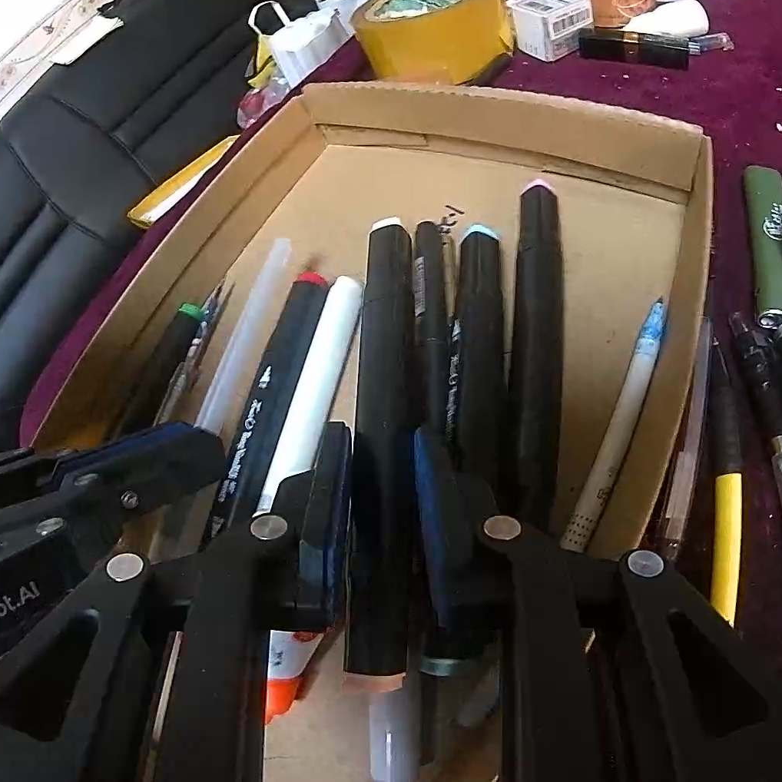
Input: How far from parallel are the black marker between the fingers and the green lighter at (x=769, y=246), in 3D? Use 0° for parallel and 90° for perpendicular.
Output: 27°
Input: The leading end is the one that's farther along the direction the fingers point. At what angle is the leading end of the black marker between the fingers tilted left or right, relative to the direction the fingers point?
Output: 2° right
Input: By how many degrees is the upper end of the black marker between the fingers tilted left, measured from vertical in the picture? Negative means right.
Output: -2
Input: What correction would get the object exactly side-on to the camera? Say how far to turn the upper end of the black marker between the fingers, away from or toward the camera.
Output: turn it 33° toward the camera
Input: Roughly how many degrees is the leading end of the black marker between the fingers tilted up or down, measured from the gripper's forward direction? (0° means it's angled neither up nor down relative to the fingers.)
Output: 33° up
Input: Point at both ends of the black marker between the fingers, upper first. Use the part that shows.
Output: (x=388, y=218) and (x=375, y=682)
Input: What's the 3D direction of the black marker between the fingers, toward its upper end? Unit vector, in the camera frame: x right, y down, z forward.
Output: x=0.01, y=-0.84, z=0.54
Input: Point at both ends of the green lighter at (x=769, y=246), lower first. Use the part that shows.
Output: (x=773, y=328) and (x=757, y=164)
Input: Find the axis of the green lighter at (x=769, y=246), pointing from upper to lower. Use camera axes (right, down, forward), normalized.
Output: x=-0.40, y=0.88, z=-0.26
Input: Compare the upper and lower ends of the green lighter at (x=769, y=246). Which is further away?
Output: the upper end
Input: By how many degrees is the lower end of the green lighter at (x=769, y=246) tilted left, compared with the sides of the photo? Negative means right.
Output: -6
